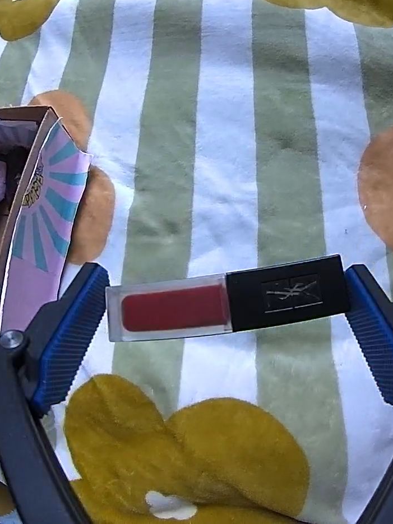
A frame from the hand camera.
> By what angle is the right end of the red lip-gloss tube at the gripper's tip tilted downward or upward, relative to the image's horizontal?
8 degrees upward
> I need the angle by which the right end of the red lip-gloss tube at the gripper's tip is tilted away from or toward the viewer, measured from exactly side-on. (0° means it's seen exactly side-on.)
8 degrees toward the viewer
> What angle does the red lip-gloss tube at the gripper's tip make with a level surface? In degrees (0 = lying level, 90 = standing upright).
3 degrees
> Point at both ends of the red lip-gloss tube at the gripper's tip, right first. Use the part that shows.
(345, 281) and (106, 316)
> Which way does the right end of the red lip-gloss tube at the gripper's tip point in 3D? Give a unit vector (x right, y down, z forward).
(0.97, -0.15, -0.19)
